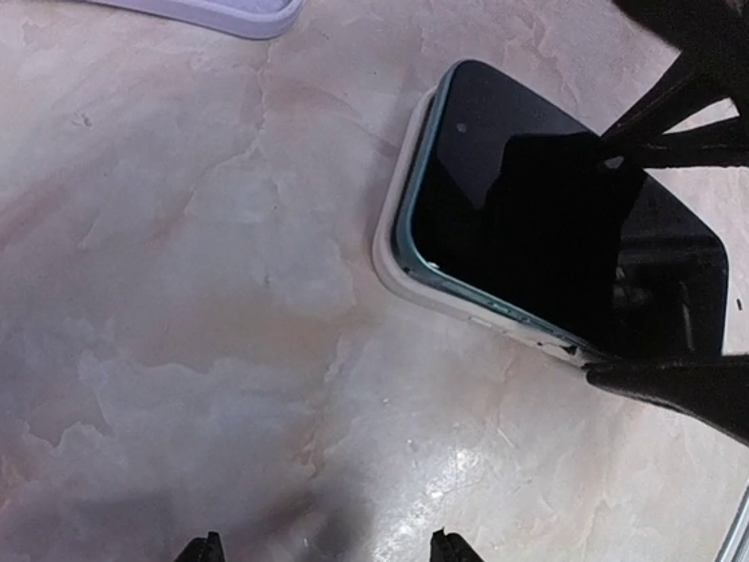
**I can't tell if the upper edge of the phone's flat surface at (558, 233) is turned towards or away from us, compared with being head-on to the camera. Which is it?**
Away

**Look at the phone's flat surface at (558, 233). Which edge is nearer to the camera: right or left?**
Left

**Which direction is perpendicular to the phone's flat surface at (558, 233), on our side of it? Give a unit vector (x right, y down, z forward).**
[0.31, -0.15, -0.94]

